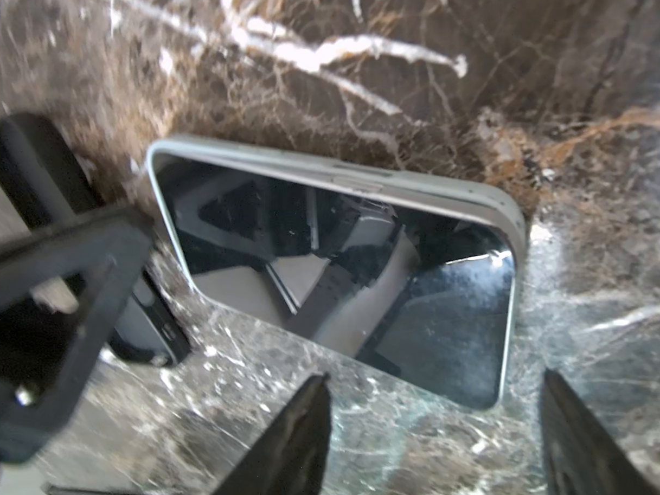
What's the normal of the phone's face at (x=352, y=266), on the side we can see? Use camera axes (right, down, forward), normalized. x=-0.54, y=0.55, z=-0.64
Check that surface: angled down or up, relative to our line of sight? Down.
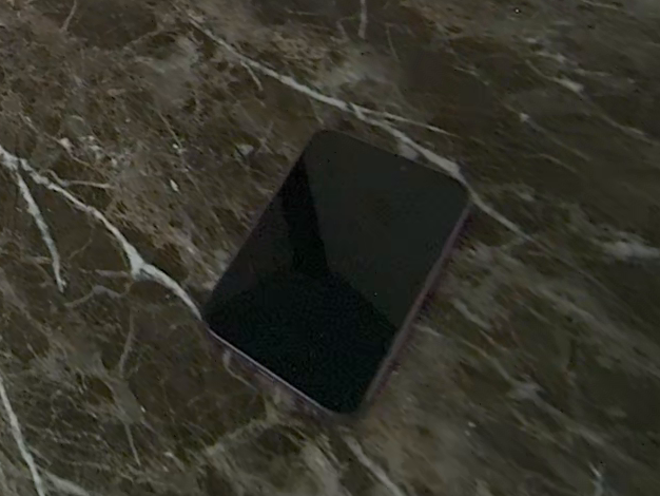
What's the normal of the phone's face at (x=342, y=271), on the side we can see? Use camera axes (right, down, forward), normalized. x=0.01, y=-0.54, z=-0.84
